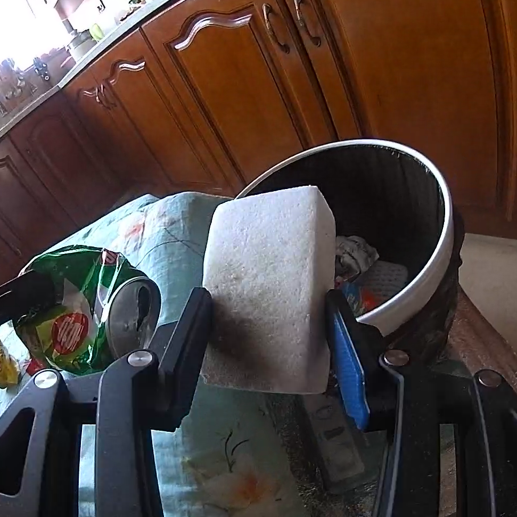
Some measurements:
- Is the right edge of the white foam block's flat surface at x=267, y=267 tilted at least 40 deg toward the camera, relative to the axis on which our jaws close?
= no
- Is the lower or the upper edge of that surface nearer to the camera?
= lower
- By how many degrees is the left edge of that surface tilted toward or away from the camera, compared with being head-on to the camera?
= away by 26 deg
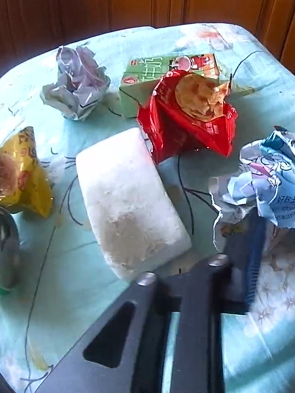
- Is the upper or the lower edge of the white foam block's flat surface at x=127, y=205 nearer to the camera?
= lower
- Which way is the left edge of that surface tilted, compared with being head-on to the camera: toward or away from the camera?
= away
